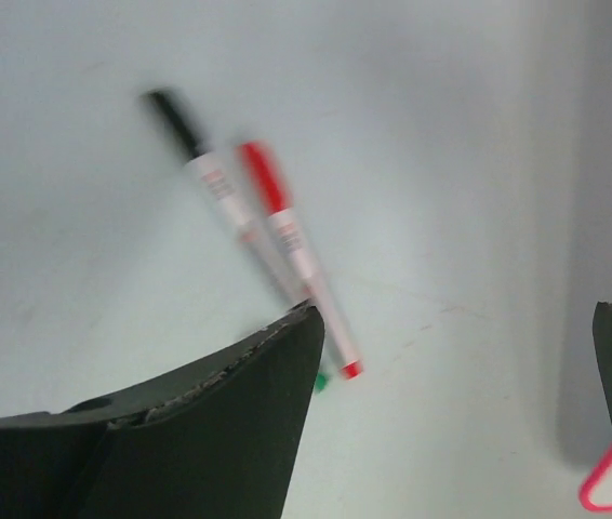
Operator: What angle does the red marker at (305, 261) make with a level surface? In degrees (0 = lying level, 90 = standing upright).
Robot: 1°
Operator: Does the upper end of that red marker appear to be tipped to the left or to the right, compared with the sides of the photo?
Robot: to the left
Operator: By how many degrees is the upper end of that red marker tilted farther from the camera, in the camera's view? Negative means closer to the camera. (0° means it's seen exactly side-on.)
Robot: 7
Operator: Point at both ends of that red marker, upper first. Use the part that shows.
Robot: (247, 142) and (359, 373)
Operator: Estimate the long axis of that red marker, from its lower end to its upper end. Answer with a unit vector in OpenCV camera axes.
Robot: [-0.42, -0.90, 0.12]
